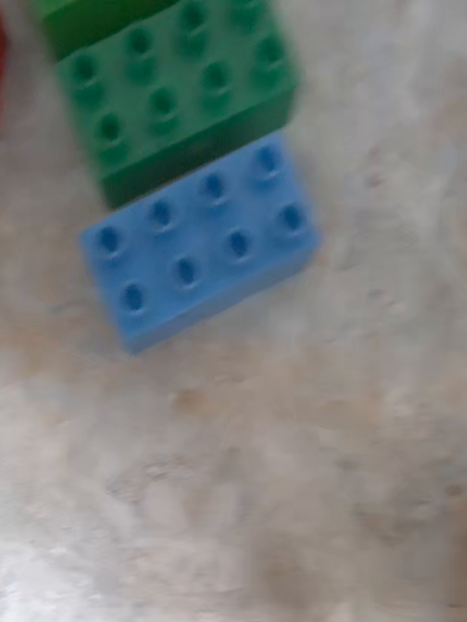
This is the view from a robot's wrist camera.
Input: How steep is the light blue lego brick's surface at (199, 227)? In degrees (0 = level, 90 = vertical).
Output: 2 degrees
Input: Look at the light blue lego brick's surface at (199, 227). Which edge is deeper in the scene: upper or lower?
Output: the upper edge
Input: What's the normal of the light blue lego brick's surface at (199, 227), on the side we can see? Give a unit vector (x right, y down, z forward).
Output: (0.05, -0.27, -0.96)
